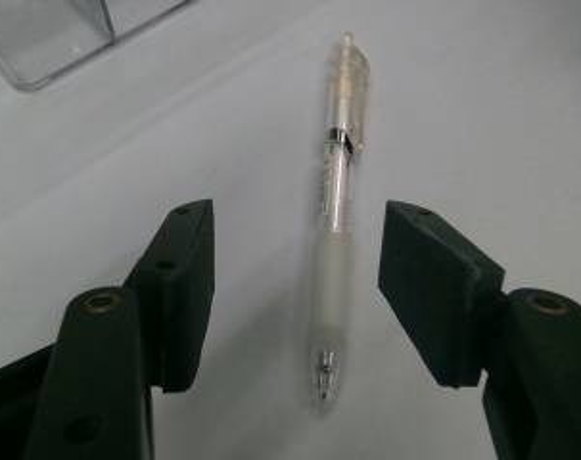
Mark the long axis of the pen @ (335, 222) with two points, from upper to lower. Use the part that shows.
(352, 33) and (318, 406)
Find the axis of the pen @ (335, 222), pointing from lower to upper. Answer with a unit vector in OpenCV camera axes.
x=0.12, y=-0.92, z=0.37
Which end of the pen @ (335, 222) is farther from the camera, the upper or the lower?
Upper.
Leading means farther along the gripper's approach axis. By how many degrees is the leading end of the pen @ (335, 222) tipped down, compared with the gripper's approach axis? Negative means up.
-51
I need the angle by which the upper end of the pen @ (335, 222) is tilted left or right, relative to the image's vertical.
5 degrees right.
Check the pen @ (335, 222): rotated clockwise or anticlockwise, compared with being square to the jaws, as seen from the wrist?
Clockwise.
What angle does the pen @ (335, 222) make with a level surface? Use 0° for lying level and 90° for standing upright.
1 degree.
